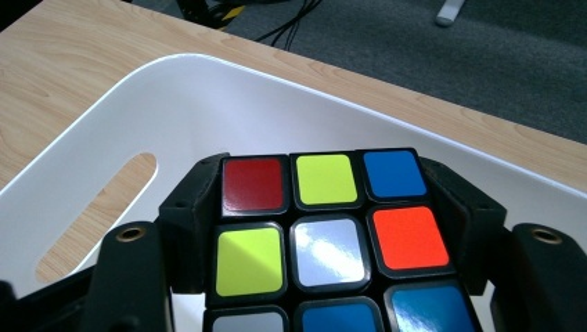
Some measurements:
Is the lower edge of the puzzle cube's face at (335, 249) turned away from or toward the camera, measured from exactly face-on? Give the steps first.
Normal (right, down, forward): x=-0.01, y=-0.59, z=-0.81
Result: Toward.

